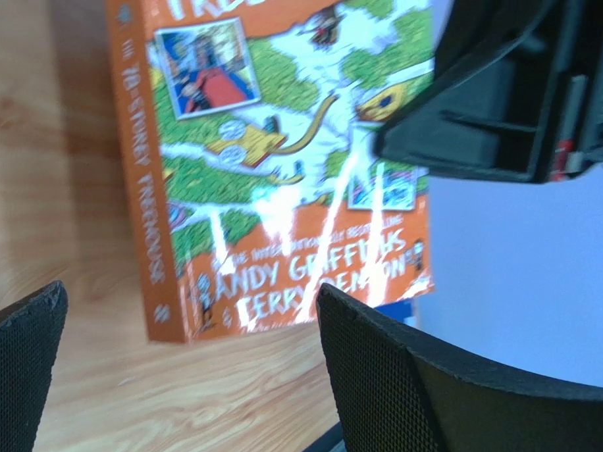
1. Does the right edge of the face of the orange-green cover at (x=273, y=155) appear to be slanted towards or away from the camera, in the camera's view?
Away.
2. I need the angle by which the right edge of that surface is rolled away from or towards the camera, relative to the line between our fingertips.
17 degrees away.
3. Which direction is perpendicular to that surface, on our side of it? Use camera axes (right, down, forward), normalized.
[0.52, 0.00, -0.86]
